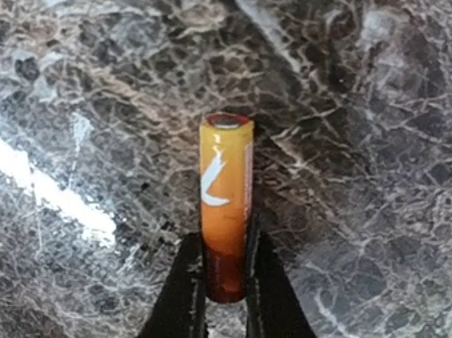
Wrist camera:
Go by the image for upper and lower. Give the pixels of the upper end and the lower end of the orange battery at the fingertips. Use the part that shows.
(225,113) and (225,301)
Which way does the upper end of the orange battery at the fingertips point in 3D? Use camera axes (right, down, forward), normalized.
x=0.00, y=-0.91, z=-0.41
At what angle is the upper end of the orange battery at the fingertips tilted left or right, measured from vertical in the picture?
0 degrees
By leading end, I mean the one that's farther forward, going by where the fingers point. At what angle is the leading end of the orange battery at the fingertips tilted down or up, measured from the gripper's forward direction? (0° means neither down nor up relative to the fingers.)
70 degrees up
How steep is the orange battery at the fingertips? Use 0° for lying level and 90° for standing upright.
1 degree
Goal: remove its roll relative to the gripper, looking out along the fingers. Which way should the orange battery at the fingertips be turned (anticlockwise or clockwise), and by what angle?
0 degrees
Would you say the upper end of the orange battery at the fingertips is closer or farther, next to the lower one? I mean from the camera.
closer
